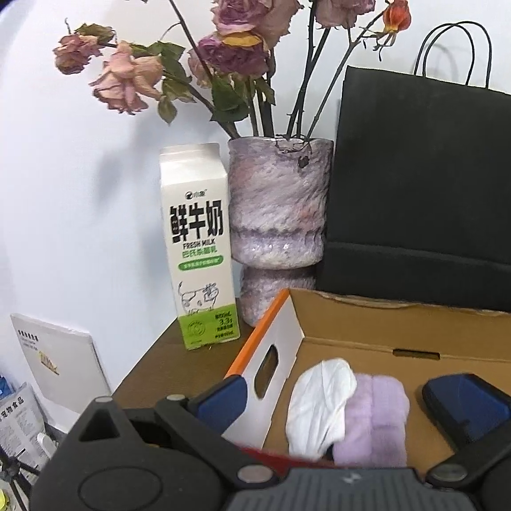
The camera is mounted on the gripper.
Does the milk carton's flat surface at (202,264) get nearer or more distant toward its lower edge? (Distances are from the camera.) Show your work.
Normal (right, down, forward): [0.30, 0.29, -0.91]
Result: More distant.
